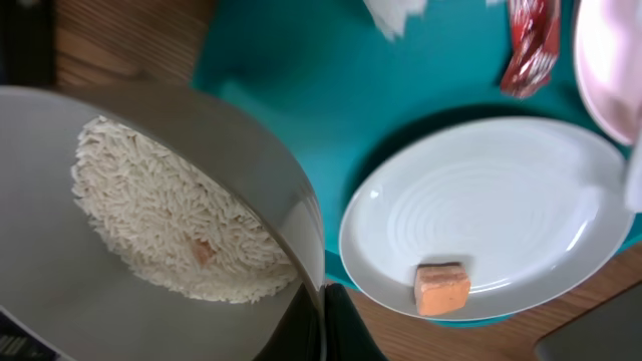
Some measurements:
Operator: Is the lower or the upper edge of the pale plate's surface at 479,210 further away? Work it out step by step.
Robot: Normal (right, down, forward): [-0.07, 0.59, -0.81]
Result: Lower.
